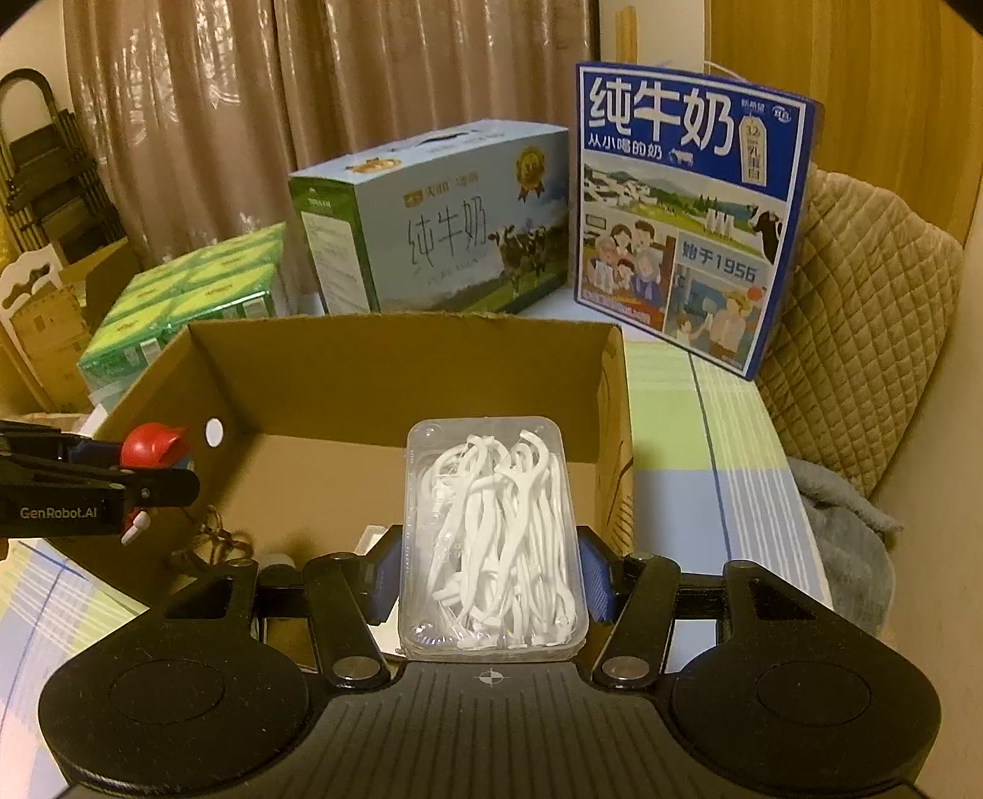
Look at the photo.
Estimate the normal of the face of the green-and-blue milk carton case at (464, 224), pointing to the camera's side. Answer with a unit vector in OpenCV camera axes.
(0.72, 0.42, -0.55)
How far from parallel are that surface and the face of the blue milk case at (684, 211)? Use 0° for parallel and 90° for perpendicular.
89 deg
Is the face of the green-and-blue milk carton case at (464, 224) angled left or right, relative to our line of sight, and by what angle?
44 deg right
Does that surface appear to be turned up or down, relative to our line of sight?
Down
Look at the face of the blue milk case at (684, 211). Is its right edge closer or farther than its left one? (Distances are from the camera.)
Closer
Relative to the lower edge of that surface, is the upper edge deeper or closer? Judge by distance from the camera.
Closer
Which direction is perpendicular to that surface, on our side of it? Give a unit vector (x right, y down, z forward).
(-0.70, 0.51, -0.50)
